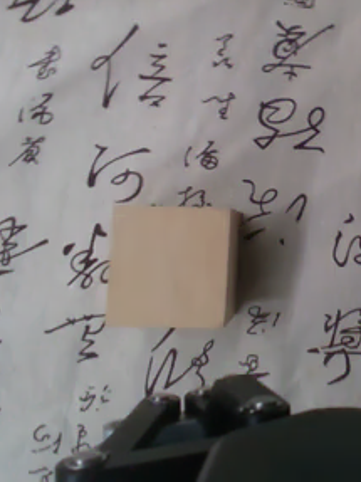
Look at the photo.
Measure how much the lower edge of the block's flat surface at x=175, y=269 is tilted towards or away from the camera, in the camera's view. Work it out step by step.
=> Normal (right, down, forward): (-0.22, 0.06, -0.97)
Result: Away from the camera by 6°
